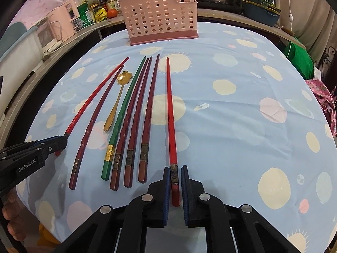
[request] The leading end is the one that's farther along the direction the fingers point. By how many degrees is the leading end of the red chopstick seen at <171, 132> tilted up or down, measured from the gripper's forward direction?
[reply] up by 46 degrees
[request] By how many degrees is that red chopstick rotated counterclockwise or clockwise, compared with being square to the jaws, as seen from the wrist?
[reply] counterclockwise by 6 degrees
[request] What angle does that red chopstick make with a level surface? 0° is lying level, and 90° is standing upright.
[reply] 0 degrees
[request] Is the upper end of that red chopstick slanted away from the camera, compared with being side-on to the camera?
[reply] yep
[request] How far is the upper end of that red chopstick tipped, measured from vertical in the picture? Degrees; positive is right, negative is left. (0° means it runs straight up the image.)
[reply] -3
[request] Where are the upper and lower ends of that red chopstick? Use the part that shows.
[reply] <167, 57> and <176, 206>
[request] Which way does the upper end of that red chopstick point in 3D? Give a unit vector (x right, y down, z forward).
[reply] x=-0.04, y=-0.83, z=0.55
